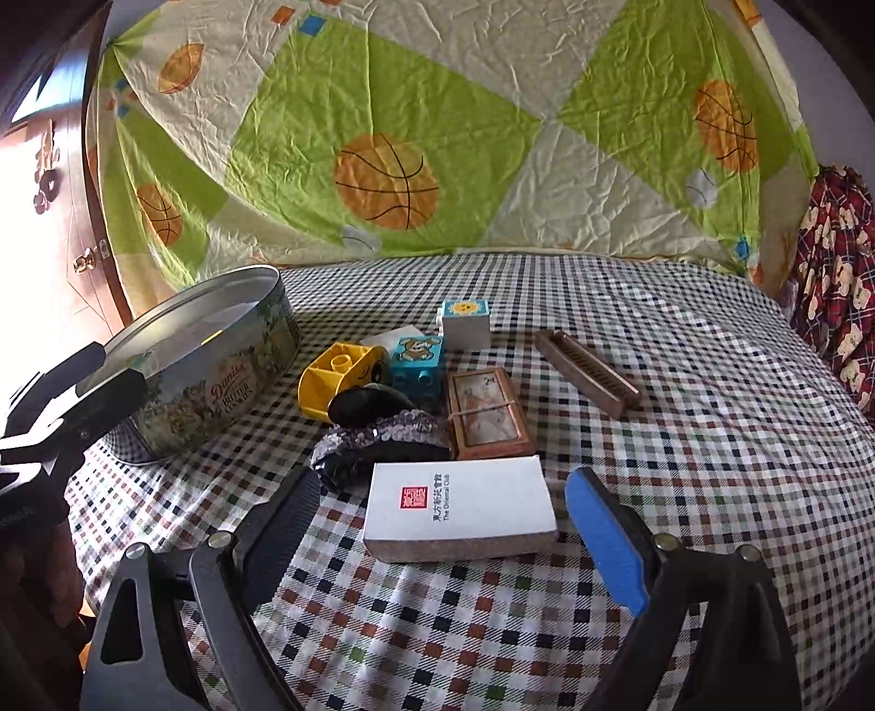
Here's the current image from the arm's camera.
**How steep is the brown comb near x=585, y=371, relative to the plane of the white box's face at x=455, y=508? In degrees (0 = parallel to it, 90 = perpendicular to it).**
3°

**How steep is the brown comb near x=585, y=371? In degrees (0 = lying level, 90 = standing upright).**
1°

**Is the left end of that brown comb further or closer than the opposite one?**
further

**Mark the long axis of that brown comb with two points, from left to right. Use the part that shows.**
x=538, y=331 and x=631, y=412

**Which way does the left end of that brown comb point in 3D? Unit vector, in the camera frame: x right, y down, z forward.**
[-0.30, -0.48, 0.83]

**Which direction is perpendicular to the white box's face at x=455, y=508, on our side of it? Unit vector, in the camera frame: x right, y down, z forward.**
[-0.10, -0.82, -0.56]

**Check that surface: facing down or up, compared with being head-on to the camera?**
up

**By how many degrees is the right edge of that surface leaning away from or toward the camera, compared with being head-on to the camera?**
toward the camera by 4°

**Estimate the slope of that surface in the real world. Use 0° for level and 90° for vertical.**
2°

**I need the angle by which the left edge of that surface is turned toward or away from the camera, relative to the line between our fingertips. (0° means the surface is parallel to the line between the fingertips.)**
away from the camera by 6°

